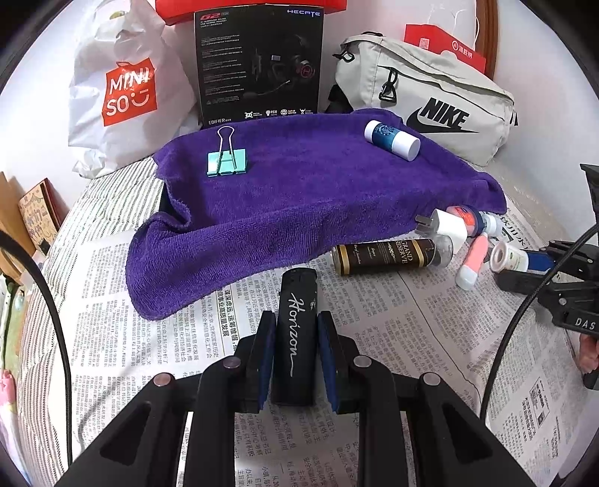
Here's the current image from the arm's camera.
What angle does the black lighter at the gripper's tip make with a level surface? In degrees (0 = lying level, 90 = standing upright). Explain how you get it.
Ends: lower column 292, row 405; upper column 300, row 267
Axis, upper to lower (right, down, forward): (-0.05, 0.79, -0.62)
Up: (0.04, -0.67, -0.74)
Result: 4°.

